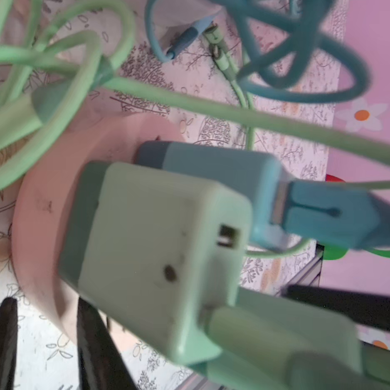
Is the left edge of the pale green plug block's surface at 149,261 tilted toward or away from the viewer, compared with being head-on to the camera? away from the viewer
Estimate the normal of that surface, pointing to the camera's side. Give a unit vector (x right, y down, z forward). x=-0.42, y=-0.16, z=-0.89
